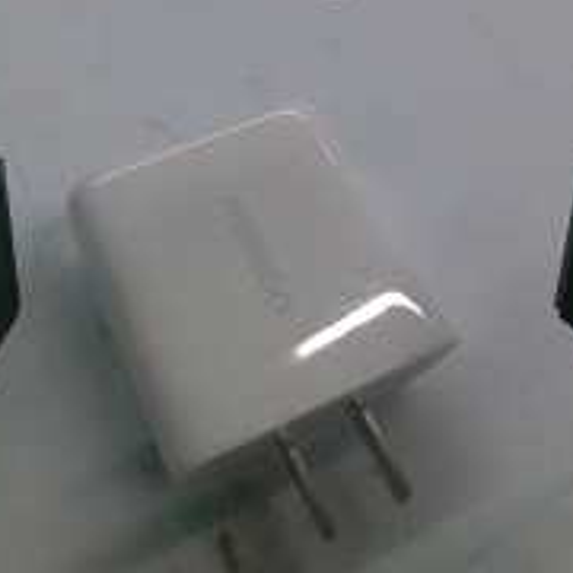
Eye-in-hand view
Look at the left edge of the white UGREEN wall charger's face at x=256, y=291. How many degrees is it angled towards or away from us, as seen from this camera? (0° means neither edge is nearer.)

5 degrees towards

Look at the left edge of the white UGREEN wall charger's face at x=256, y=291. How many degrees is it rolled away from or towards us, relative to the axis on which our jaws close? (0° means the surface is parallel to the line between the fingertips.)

3 degrees towards

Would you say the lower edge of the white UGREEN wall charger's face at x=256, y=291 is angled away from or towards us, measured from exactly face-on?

towards

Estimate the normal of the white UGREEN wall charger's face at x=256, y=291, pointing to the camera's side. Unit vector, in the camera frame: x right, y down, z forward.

[0.13, -0.36, -0.93]

